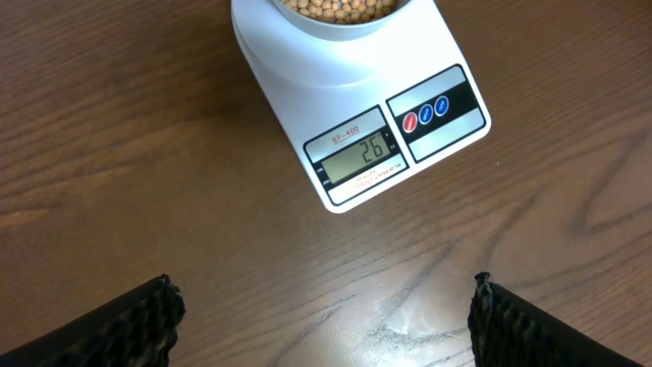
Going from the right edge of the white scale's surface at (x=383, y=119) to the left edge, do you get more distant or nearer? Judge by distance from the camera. nearer
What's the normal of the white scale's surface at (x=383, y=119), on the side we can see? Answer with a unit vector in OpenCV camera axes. x=0.08, y=0.05, z=-0.99
